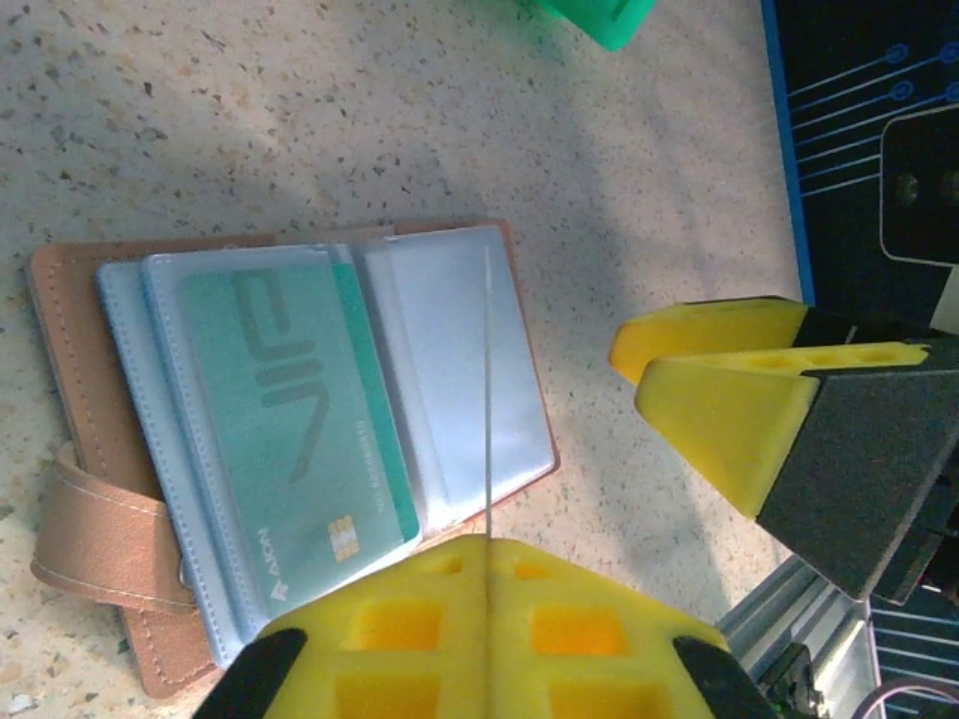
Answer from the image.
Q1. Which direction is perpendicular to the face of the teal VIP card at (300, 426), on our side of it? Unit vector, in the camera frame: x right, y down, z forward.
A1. (0.76, -0.16, -0.64)

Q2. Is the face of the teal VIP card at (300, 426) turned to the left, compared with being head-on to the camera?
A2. No.

